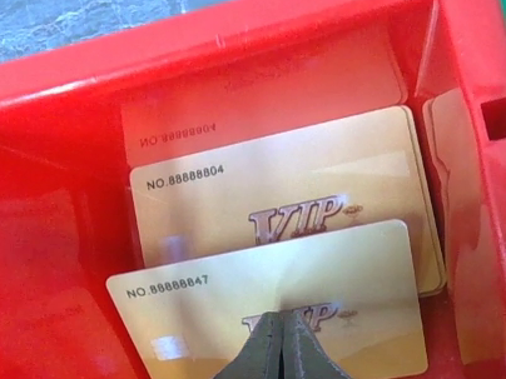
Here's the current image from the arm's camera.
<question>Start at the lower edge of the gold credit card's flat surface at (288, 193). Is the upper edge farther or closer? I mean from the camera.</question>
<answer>Farther</answer>
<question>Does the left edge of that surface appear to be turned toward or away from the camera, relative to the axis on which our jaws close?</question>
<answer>Away</answer>
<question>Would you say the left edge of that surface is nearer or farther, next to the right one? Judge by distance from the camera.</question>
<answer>Farther</answer>
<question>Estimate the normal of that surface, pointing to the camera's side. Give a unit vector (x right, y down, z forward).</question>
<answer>(-0.22, -0.15, -0.96)</answer>
